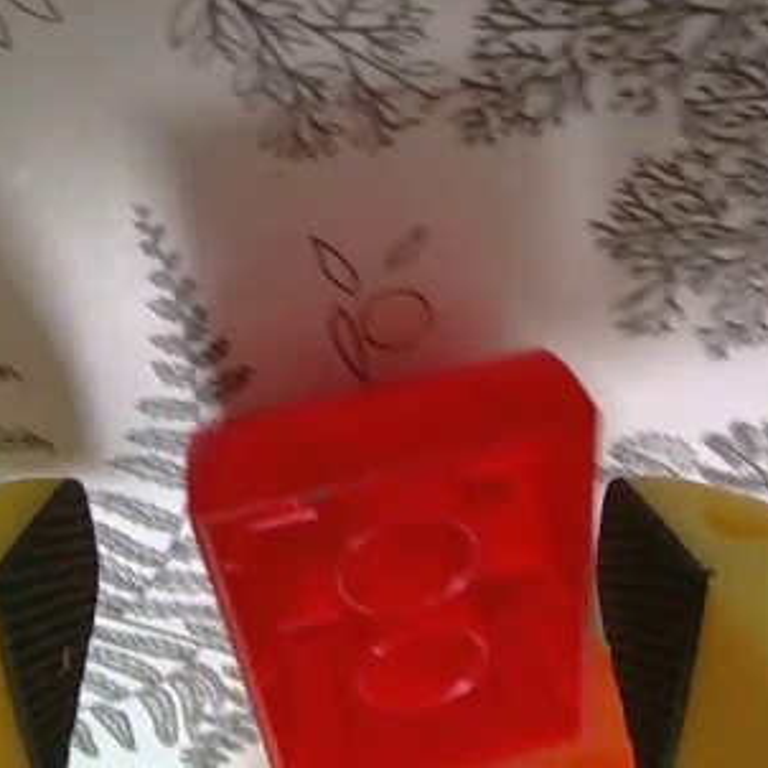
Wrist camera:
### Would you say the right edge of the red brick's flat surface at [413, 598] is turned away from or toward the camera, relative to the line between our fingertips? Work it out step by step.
Normal (right, down, forward): x=0.23, y=0.68, z=-0.70
Line between the fingertips: x=1.00, y=-0.02, z=0.04
Result: away from the camera

